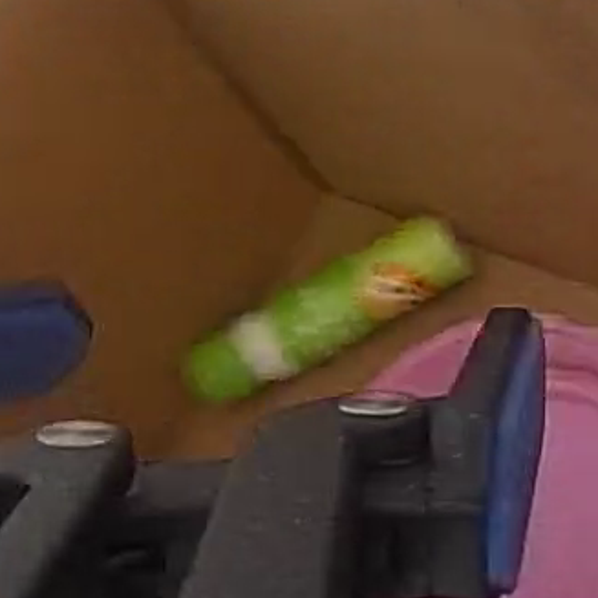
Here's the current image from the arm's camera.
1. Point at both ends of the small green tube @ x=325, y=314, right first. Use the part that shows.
x=460, y=234 and x=190, y=392
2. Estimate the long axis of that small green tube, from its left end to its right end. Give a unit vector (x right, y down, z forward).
(0.83, -0.49, -0.25)
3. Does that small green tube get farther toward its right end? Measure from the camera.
No
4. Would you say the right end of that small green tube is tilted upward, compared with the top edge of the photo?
Yes
